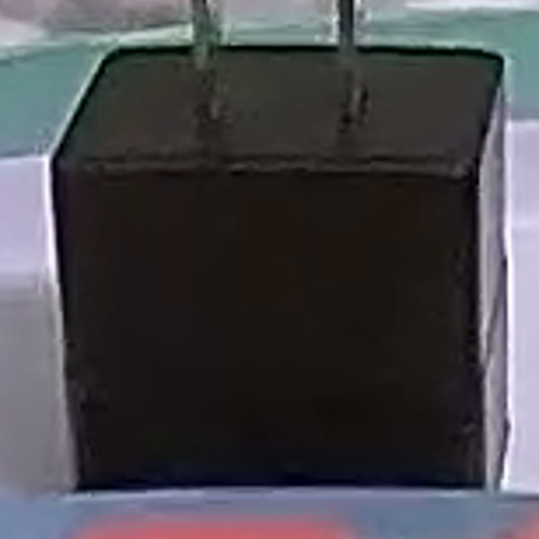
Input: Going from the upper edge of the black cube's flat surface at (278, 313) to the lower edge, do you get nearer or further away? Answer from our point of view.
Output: further away
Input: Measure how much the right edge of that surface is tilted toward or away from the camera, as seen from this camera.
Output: 4° toward the camera
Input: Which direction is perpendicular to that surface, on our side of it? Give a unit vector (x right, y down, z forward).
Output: (-0.06, 0.49, -0.87)
